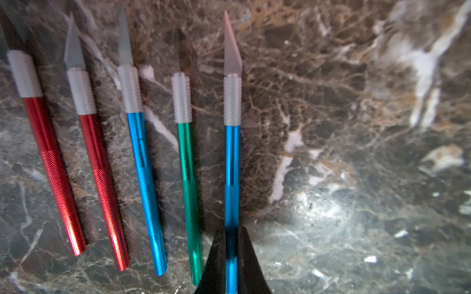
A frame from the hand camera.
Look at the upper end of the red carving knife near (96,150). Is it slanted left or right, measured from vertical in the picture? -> left
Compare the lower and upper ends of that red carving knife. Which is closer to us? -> the upper end
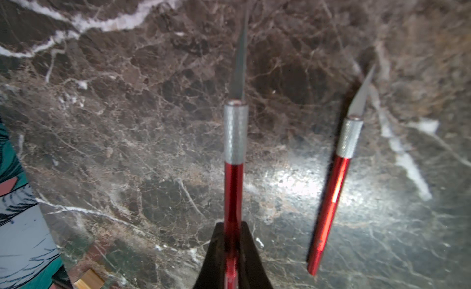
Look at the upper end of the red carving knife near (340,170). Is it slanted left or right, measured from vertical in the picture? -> right
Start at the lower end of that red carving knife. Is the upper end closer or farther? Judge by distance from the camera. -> closer
